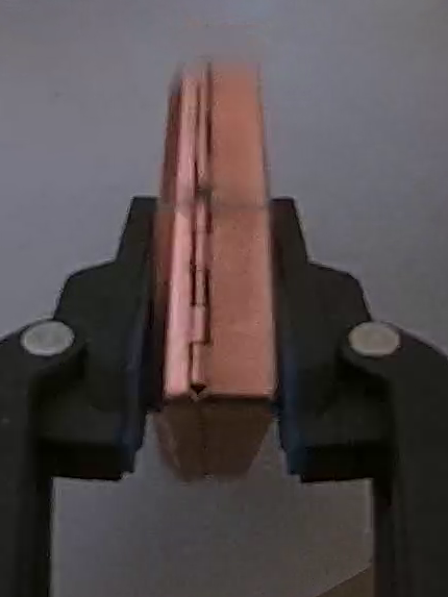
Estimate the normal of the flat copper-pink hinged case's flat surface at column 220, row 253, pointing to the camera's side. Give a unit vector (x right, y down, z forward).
x=0.01, y=-0.42, z=-0.91
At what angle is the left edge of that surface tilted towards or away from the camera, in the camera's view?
0°
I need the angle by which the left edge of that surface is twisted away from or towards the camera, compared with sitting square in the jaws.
1° away from the camera
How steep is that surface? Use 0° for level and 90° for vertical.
12°
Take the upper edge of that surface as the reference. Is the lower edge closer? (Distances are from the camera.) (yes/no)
yes
